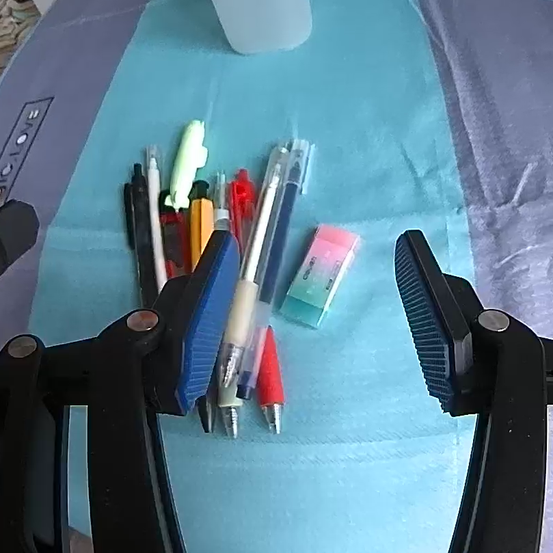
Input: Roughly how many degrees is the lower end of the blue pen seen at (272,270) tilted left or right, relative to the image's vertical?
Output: 13° left
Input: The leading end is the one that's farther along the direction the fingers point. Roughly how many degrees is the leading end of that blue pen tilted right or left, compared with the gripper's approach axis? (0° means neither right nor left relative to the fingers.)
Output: 11° right
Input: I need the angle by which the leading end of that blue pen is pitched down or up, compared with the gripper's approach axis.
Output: 32° up
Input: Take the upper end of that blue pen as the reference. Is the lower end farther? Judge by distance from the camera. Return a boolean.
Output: False
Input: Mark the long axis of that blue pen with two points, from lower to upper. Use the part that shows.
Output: (242,399) and (304,139)
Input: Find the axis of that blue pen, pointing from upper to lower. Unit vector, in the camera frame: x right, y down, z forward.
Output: [-0.21, 0.91, -0.37]
